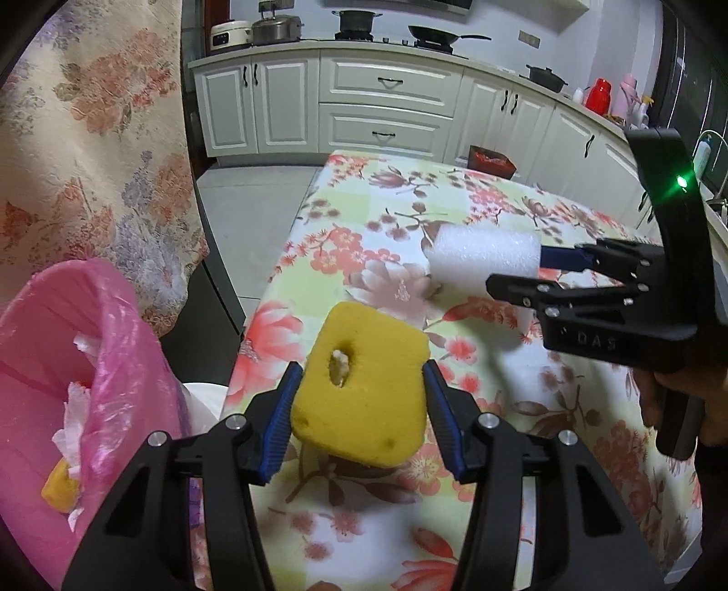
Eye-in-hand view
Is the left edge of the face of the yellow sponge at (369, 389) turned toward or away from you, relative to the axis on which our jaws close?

toward

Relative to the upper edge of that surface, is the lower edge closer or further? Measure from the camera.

closer

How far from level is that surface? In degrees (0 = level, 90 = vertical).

8°

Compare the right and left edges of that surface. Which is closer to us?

left

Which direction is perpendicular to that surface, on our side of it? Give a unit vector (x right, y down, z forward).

(0.21, -0.60, -0.77)

